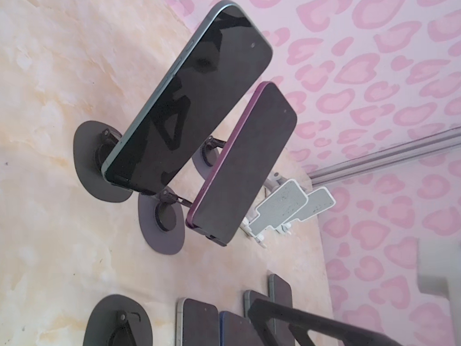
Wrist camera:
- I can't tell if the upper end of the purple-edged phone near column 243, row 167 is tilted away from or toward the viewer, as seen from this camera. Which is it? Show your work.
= Ends: upper column 287, row 89; lower column 205, row 237
Axis, lower to upper (right, down, forward): (0.48, -0.87, 0.16)
Result: away from the viewer
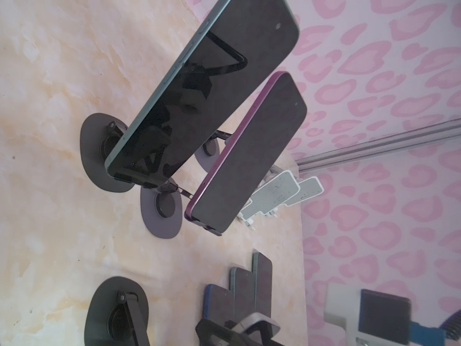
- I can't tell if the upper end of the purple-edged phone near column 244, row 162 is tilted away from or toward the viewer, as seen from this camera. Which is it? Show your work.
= Ends: upper column 300, row 77; lower column 201, row 228
Axis, lower to upper (right, down, forward): (0.52, -0.85, 0.10)
Result: away from the viewer
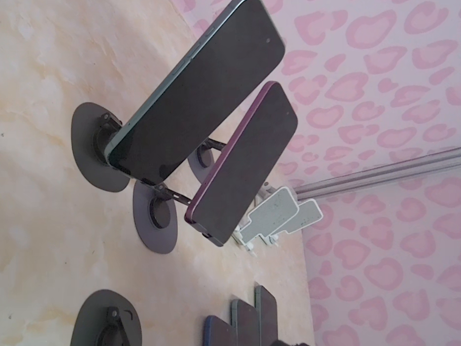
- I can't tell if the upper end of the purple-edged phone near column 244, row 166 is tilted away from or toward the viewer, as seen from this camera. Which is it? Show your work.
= Ends: upper column 292, row 90; lower column 201, row 234
Axis, lower to upper (right, down, forward): (0.53, -0.81, 0.24)
Result: away from the viewer
